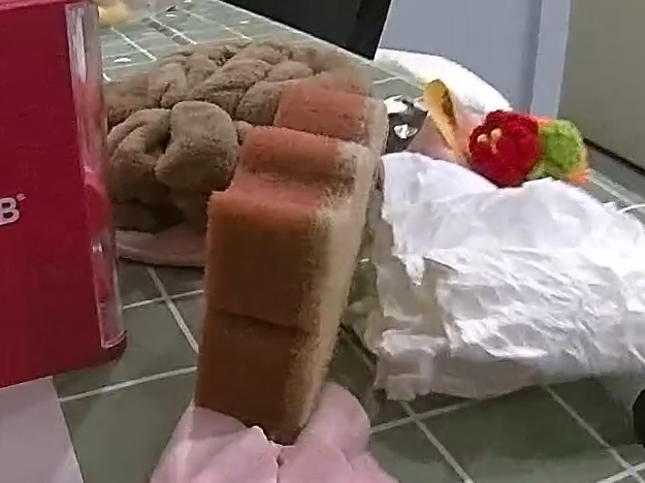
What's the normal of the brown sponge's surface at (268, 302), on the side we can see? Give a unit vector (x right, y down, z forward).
x=-0.23, y=0.32, z=-0.92
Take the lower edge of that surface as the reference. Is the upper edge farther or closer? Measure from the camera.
closer
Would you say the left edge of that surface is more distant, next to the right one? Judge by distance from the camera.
yes
